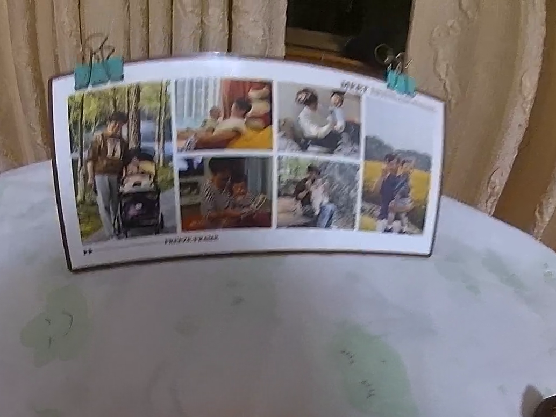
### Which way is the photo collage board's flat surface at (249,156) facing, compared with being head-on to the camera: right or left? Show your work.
Normal (right, down, forward): (0.27, 0.15, -0.95)
Result: right

